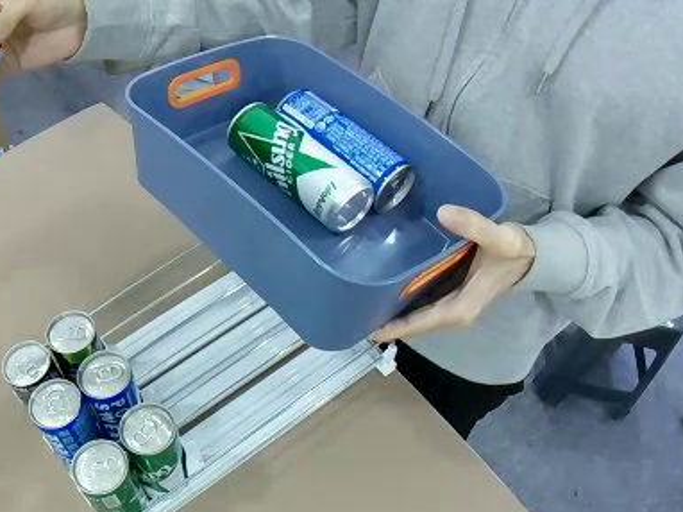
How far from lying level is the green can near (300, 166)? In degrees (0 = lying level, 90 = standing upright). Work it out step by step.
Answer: Ends: right (363, 217); left (235, 116)
Axis, left to right (right, down, forward): [0.69, 0.62, -0.37]
Up: [0.12, -0.63, -0.77]
Result: 1 degree
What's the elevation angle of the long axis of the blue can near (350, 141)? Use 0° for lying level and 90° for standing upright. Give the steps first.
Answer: Ends: right (410, 192); left (288, 92)
Axis, left to right (right, down, forward): [0.67, 0.66, -0.34]
Up: [0.12, -0.63, -0.77]
Result: 4 degrees
